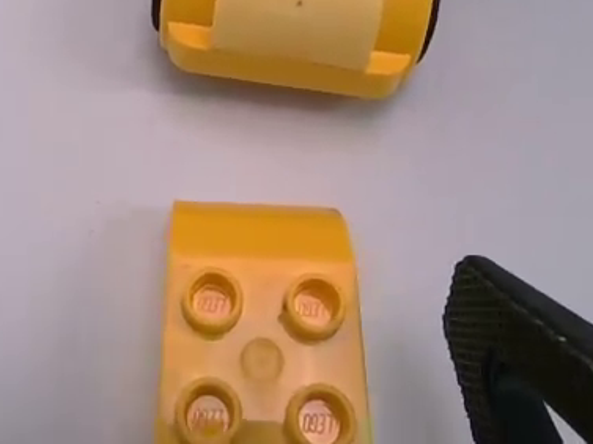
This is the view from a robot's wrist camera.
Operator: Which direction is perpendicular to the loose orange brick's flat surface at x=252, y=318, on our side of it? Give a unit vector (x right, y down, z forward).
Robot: x=0.14, y=-0.32, z=-0.94
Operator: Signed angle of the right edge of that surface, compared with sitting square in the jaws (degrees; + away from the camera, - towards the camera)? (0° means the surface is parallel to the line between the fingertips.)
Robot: 0
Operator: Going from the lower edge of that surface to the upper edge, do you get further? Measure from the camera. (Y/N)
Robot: Y
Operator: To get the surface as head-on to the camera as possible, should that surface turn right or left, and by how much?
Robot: Turn it left by 4°
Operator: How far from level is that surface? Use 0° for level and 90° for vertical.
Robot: 2°
